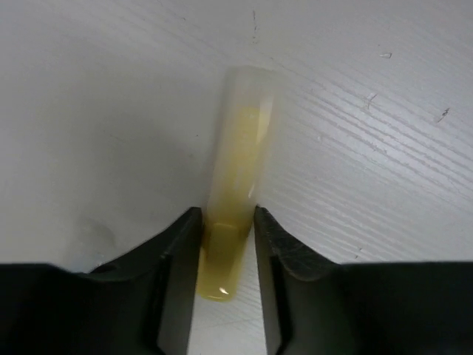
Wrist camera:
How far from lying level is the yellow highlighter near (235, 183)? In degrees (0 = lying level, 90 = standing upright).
7°.
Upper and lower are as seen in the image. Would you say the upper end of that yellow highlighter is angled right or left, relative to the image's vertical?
Right.
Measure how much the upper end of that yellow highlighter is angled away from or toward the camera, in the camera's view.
Toward the camera by 5°.
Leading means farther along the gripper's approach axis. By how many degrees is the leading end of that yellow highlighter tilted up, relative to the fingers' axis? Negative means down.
43
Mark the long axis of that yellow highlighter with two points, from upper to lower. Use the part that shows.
(260, 69) and (210, 299)
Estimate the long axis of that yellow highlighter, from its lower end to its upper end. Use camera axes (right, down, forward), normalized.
x=0.21, y=-0.98, z=-0.05
